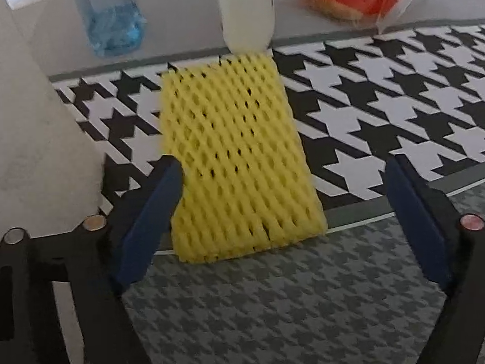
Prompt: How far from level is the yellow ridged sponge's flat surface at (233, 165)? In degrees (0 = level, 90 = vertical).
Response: 2°.

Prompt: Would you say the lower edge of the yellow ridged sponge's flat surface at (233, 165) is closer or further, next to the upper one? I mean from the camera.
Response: Closer.

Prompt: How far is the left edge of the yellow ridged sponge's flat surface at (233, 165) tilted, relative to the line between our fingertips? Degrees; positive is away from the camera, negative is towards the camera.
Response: 0

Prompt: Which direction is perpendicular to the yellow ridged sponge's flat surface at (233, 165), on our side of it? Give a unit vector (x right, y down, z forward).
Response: (-0.09, -0.42, -0.90)

